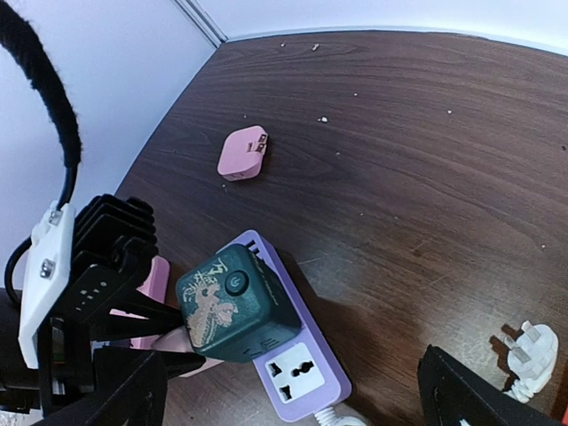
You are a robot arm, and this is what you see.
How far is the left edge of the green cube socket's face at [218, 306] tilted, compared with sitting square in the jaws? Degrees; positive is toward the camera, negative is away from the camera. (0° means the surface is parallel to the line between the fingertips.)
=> -17
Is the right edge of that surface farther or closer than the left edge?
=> closer
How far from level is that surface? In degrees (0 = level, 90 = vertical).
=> 9 degrees
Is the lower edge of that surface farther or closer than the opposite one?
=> closer
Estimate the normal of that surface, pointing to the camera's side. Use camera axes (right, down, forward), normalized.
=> (-0.33, -0.44, -0.83)
